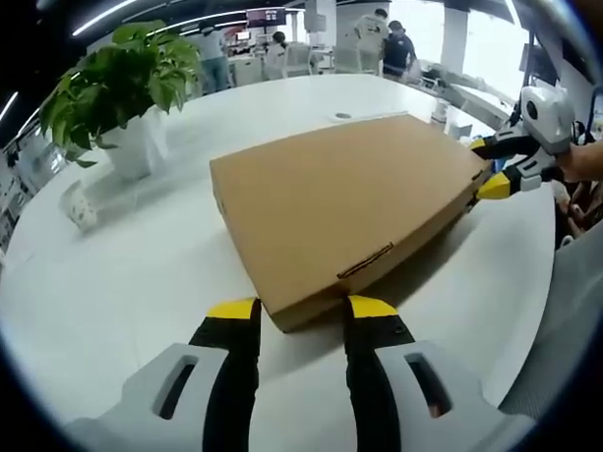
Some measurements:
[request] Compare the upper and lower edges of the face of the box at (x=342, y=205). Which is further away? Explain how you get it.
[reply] Normal (right, down, forward): (-0.02, -0.62, -0.78)
Result: upper
